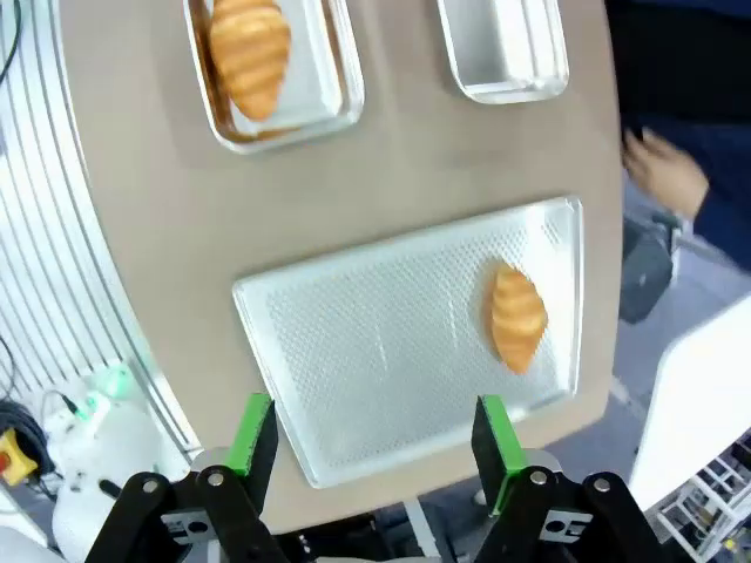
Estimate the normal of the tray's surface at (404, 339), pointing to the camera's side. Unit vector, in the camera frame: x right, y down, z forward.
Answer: [0.23, 0.34, -0.91]
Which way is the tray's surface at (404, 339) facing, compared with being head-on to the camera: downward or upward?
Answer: Down
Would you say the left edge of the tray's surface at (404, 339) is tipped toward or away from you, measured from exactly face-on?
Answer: Toward
